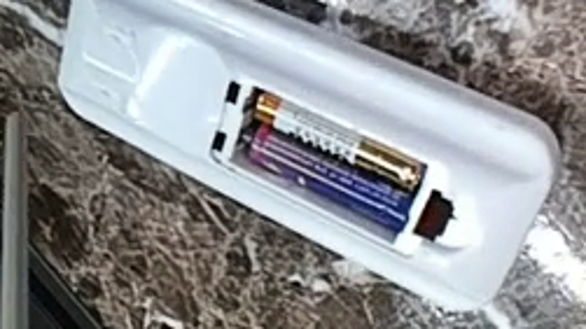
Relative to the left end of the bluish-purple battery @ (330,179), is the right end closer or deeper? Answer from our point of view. closer
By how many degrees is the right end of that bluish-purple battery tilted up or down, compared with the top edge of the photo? 25 degrees down
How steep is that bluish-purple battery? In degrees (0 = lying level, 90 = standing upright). 3 degrees
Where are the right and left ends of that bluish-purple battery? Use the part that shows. (410,217) and (250,141)
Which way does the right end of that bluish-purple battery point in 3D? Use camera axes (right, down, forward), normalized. [0.86, 0.42, -0.30]
